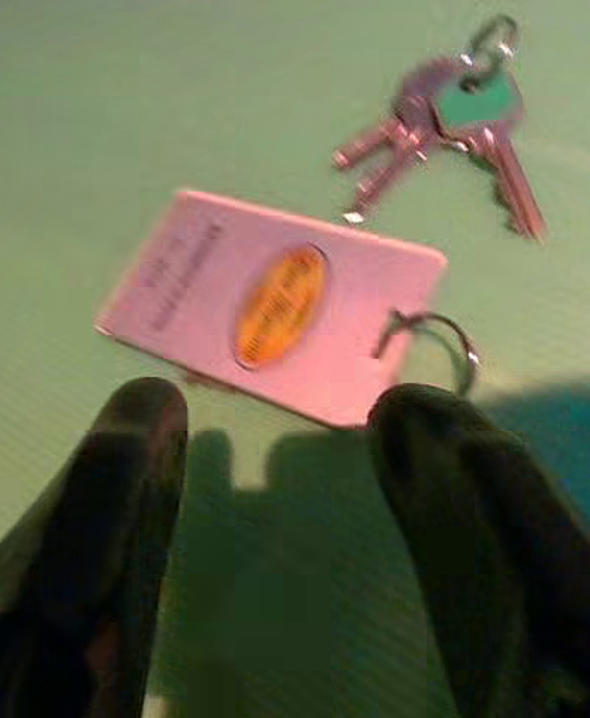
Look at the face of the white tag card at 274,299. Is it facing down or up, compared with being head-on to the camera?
up

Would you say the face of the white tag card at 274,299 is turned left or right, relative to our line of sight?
left

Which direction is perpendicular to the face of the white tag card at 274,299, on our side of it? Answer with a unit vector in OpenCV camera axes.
x=-0.27, y=-0.40, z=-0.88

